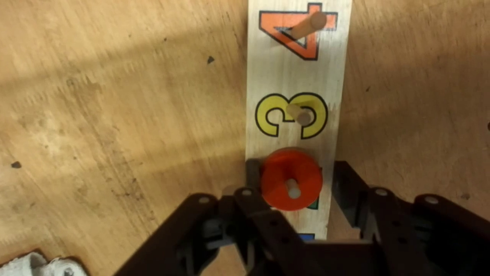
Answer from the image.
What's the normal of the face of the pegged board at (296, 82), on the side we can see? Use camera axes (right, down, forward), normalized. (-0.03, 0.25, -0.97)
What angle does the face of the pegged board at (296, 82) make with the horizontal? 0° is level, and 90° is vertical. 1 deg
